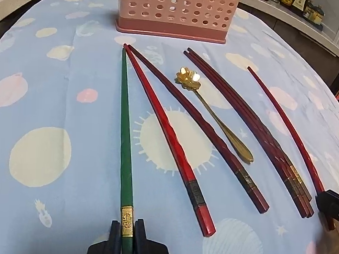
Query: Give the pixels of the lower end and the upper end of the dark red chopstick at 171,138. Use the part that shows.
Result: 210,236 and 124,44
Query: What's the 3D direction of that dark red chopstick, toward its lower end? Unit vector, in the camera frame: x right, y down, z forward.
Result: x=0.34, y=0.74, z=-0.57
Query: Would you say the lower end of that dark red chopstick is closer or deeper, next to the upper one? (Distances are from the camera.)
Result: closer
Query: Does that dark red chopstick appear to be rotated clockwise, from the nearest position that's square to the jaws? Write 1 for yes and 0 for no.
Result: 0
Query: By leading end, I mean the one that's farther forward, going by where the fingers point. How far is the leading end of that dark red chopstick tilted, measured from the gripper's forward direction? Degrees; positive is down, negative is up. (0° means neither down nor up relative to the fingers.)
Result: -46
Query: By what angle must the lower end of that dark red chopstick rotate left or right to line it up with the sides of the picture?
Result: turn it 24° left
